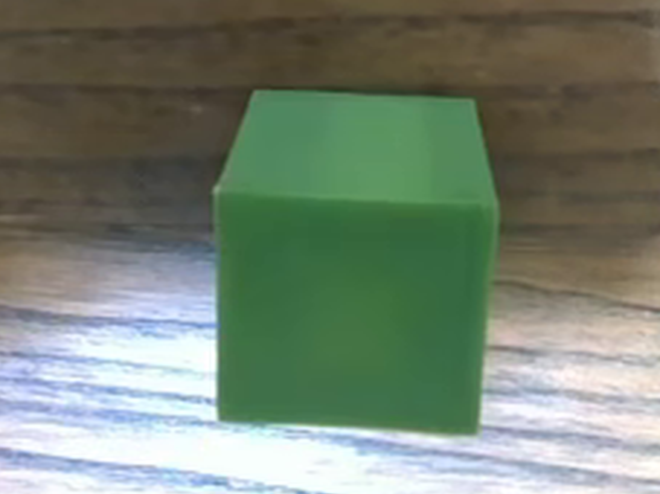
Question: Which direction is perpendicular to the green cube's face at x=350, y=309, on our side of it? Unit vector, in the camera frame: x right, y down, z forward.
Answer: x=-0.05, y=0.45, z=-0.89

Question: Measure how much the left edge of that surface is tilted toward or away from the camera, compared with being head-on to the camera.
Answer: 2 degrees away

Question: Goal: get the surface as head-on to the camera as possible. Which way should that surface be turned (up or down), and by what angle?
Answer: turn it 30 degrees up

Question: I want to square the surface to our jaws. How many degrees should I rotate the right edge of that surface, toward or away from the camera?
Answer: turn it 1 degree away from the camera

